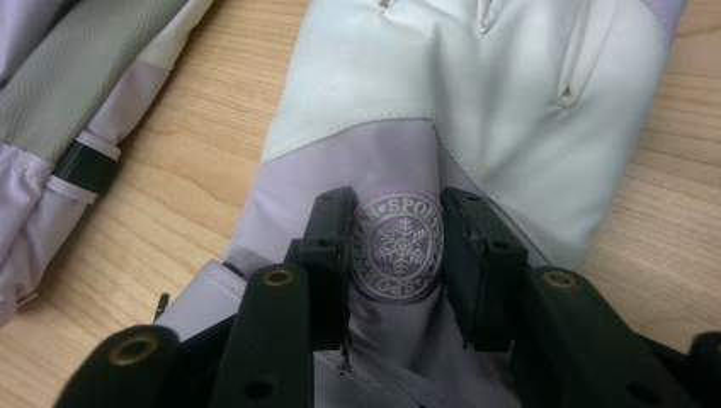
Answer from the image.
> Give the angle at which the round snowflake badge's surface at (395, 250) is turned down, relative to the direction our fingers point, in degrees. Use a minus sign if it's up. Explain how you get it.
Normal (right, down, forward): x=-0.11, y=-0.08, z=-0.99
Fingers: x=-0.01, y=-0.31, z=0.95
Result: -22
